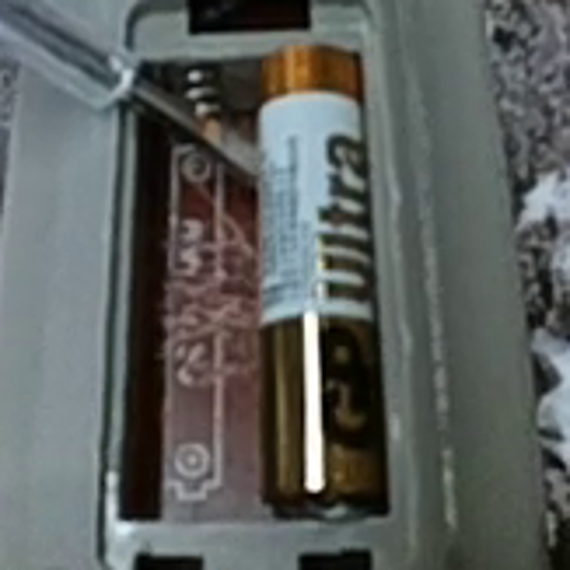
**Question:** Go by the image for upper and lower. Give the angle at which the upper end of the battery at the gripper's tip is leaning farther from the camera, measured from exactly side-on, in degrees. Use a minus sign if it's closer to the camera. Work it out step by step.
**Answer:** Ends: upper 307,46; lower 325,517
Axis, lower to upper (right, down, forward): [-0.03, -0.93, 0.38]
Result: 23

